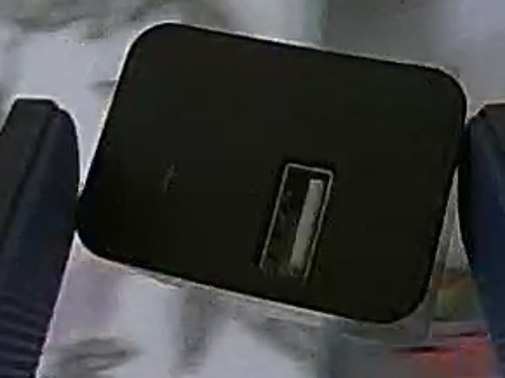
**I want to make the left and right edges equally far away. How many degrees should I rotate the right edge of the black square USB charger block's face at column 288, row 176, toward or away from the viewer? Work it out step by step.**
Normal (right, down, forward): [-0.14, 0.01, -0.99]
Result: Turn it away from the viewer by 6°.

